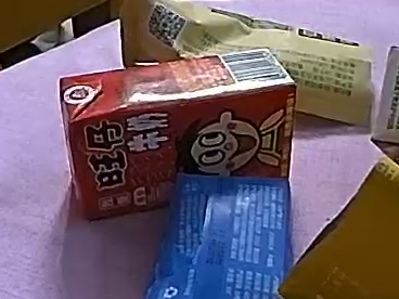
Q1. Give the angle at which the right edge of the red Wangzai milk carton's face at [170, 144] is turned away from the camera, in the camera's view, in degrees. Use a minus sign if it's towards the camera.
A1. 9

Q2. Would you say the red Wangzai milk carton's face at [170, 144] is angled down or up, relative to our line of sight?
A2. down

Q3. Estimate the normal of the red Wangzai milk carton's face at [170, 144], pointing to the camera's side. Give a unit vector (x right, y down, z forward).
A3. [0.17, 0.49, -0.85]

